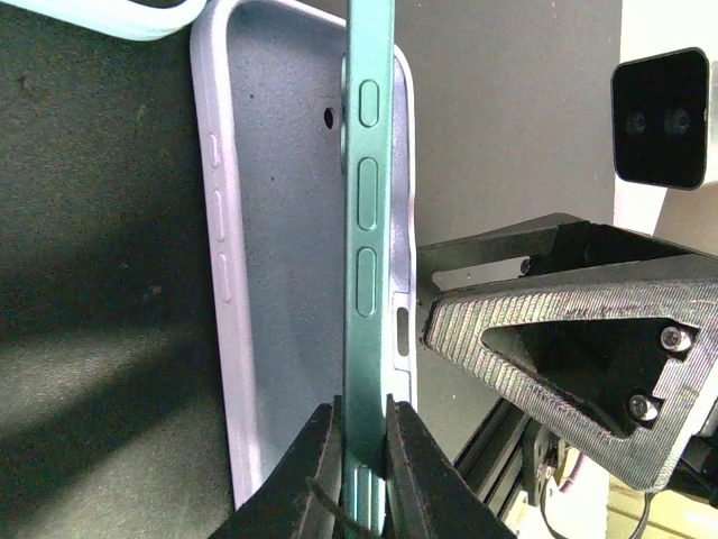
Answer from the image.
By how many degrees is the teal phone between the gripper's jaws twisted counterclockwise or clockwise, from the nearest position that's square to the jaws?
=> 0°
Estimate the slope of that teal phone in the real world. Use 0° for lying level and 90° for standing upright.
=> 3°
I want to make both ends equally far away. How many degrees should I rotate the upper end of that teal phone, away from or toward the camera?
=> turn it away from the camera by 5°
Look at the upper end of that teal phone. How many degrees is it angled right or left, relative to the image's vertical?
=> right by 1°
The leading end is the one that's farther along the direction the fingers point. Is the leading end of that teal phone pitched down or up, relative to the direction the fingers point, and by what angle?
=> up by 69°
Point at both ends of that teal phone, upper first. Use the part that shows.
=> (369, 0) and (364, 532)
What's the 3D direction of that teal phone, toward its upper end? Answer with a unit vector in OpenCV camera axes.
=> x=0.01, y=-1.00, z=-0.07
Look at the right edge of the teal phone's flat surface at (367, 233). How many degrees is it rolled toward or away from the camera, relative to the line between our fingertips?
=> away from the camera by 4°
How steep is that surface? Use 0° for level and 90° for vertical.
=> 49°
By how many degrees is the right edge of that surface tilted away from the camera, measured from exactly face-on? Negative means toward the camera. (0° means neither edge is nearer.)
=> 4
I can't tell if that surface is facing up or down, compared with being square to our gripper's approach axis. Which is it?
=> up
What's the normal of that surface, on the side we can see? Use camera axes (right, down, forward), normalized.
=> x=0.05, y=0.07, z=-1.00
